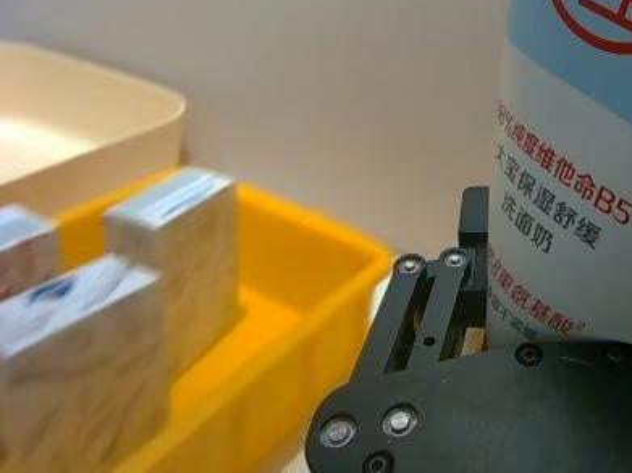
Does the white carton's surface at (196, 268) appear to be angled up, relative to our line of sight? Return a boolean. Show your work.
Normal (right, down, forward): x=0.86, y=0.27, z=-0.43
Result: False
